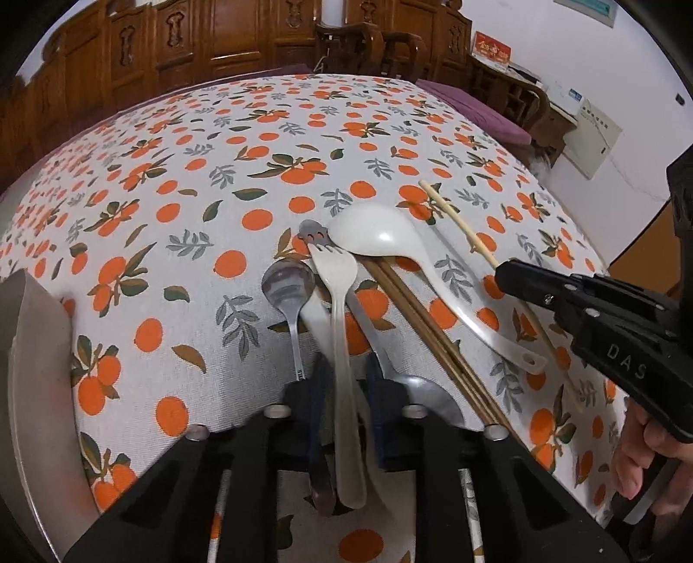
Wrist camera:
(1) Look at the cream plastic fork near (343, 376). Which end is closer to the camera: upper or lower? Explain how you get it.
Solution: Ends: upper (334, 242); lower (353, 508)
Axis, lower to upper (right, down, forward): x=-0.07, y=-0.88, z=0.46
Result: Lower.
